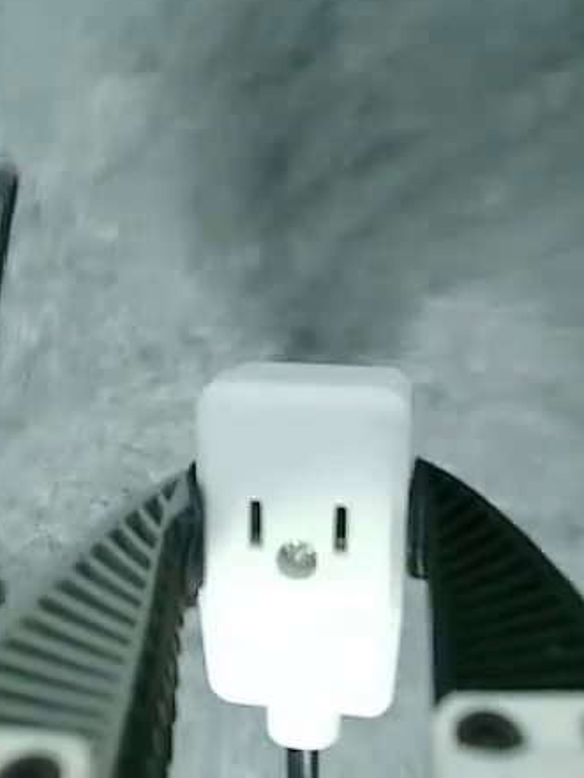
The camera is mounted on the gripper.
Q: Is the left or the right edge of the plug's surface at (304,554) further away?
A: Left
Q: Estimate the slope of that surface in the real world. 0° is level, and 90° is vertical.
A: 6°
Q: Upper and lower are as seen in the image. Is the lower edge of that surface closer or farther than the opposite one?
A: Farther
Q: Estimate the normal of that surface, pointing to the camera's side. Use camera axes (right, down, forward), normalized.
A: (-0.16, 0.30, -0.94)
